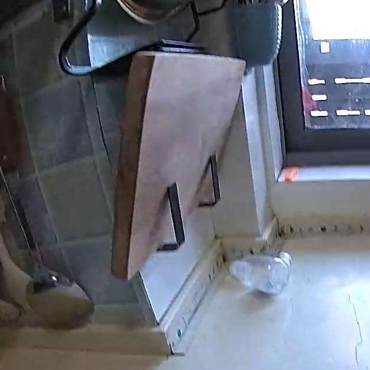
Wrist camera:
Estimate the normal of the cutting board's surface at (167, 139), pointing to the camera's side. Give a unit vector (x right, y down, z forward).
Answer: (0.91, 0.26, -0.32)
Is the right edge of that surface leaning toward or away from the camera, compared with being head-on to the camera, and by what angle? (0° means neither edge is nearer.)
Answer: 66° away
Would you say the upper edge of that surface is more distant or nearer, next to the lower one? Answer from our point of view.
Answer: nearer
